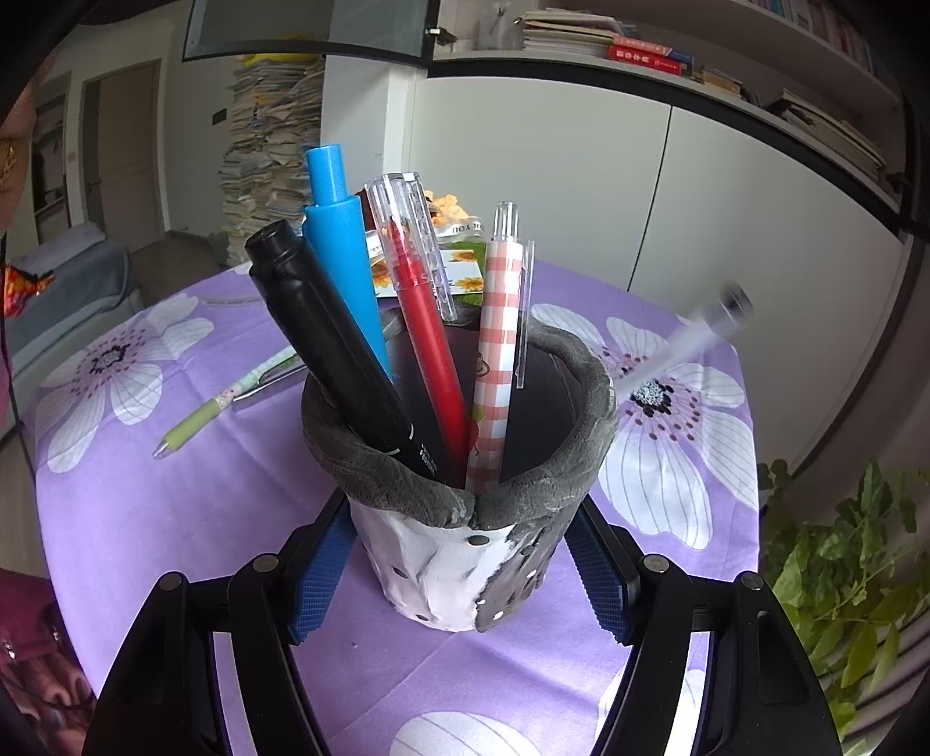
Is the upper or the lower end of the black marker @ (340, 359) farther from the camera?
the lower end
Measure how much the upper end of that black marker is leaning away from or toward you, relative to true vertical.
15° away from me
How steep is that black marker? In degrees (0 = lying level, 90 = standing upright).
60°
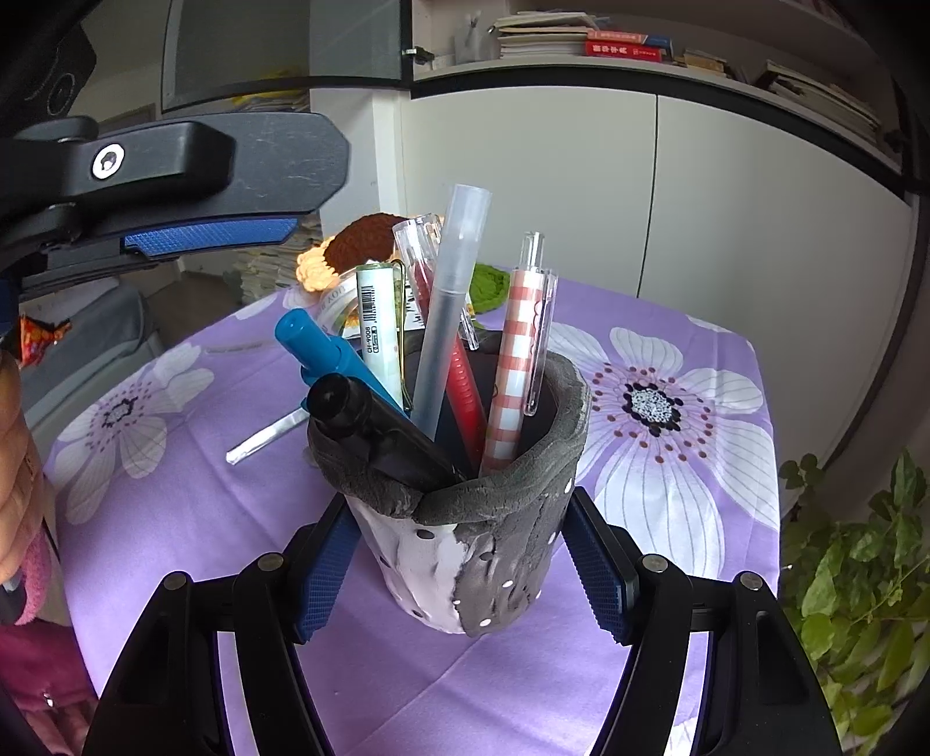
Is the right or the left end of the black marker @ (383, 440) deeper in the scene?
the right end
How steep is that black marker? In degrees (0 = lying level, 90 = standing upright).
58°
